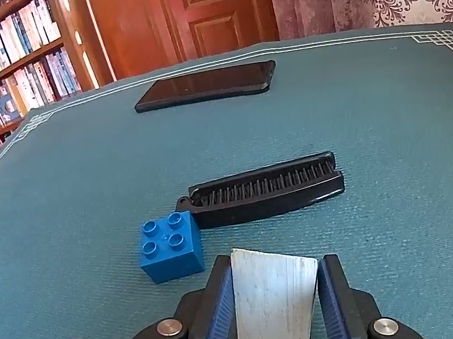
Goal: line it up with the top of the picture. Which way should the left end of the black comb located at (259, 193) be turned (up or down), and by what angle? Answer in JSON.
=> {"turn": "up", "degrees": 16}
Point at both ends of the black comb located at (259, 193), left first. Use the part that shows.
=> (178, 216) and (341, 170)
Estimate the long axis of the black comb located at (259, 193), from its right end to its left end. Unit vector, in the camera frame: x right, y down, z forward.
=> x=-0.95, y=0.28, z=0.16
